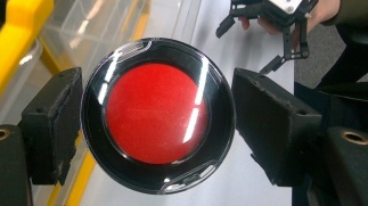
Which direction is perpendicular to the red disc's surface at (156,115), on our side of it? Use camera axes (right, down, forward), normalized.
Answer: x=0.22, y=-0.12, z=-0.97
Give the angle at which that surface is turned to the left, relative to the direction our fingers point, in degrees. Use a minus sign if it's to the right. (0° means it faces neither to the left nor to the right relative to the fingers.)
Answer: -2
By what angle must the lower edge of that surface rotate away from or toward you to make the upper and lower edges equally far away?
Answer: turn it 4° away from me
